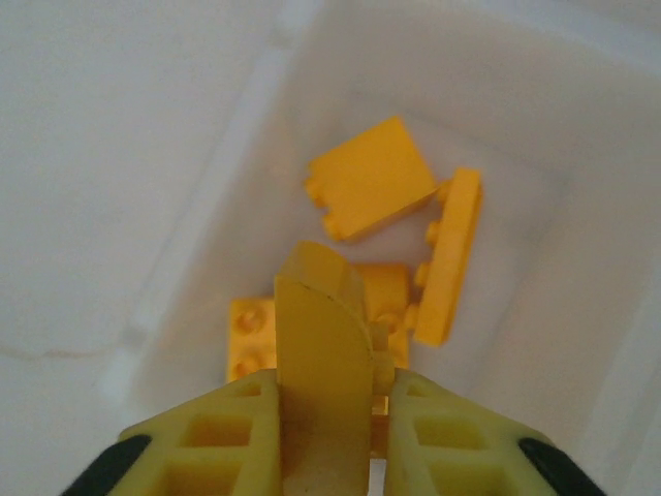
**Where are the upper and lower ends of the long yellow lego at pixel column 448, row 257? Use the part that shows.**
column 471, row 169 and column 425, row 343

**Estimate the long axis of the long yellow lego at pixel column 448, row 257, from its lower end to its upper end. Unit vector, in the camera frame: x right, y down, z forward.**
[0.27, -0.96, 0.04]

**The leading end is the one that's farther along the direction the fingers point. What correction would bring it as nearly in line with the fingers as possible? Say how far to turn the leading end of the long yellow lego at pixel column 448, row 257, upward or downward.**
turn it down by 61 deg

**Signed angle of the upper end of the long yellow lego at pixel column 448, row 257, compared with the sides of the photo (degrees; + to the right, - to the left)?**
15

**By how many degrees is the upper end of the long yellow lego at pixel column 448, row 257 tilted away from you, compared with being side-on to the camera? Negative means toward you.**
6

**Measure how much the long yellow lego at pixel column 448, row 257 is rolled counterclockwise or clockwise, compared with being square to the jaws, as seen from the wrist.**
CW by 17 deg

